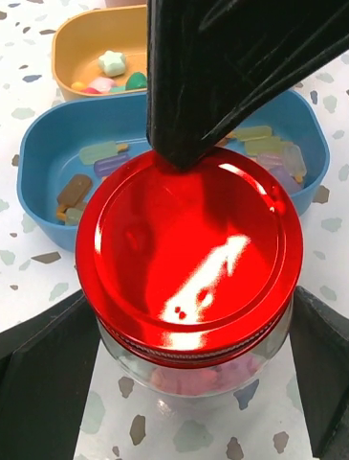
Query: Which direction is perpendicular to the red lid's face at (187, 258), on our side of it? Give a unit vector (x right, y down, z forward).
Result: (-0.08, -0.44, -0.90)
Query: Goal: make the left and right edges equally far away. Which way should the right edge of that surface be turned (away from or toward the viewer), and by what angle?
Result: Turn it away from the viewer by 3 degrees.
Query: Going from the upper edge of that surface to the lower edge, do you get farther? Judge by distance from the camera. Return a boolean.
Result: False
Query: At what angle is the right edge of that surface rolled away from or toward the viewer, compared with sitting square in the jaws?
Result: 0 degrees.
